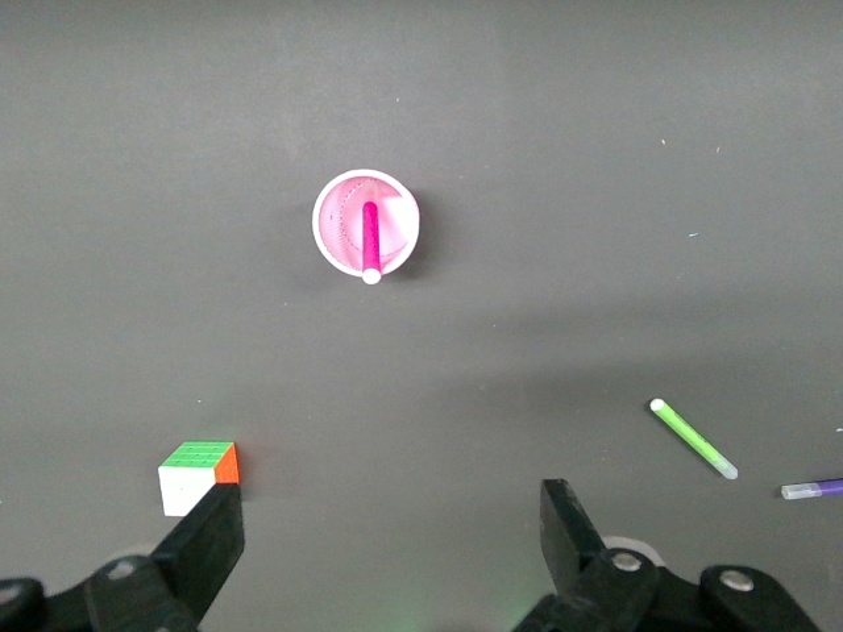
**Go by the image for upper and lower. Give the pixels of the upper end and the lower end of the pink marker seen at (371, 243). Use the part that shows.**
(369, 202) and (372, 283)

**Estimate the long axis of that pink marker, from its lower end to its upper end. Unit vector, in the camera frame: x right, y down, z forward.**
x=-0.09, y=-0.74, z=0.67

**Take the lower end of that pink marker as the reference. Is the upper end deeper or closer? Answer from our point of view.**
deeper

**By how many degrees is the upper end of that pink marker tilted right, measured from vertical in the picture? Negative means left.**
-3

